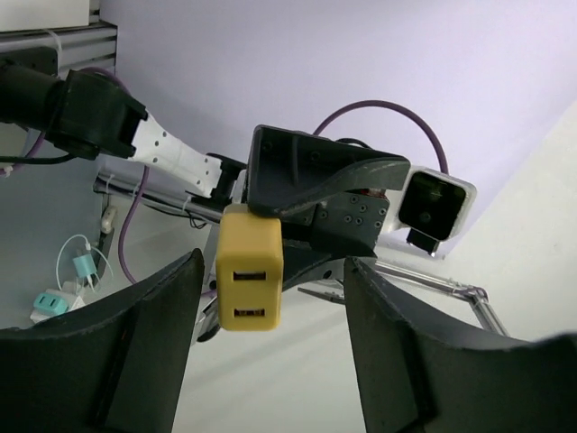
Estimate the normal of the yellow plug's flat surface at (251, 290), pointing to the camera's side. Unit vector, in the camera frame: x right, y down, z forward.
[0.07, 0.44, -0.90]
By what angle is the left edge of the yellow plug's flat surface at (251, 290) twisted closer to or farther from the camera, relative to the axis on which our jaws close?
Closer by 4°
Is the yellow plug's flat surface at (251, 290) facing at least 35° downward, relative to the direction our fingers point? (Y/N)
N
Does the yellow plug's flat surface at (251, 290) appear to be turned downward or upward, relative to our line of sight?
Down
